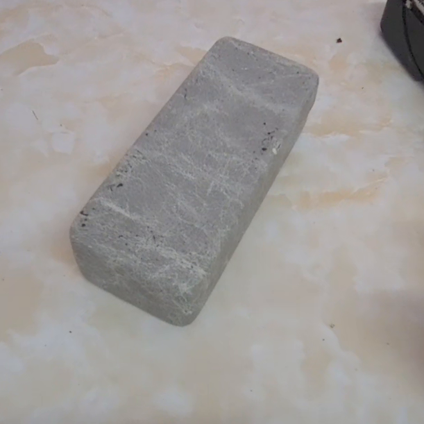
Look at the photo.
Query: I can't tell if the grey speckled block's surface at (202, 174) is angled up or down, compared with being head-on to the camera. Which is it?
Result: Up
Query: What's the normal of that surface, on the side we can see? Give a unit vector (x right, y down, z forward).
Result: x=0.06, y=-0.63, z=-0.77
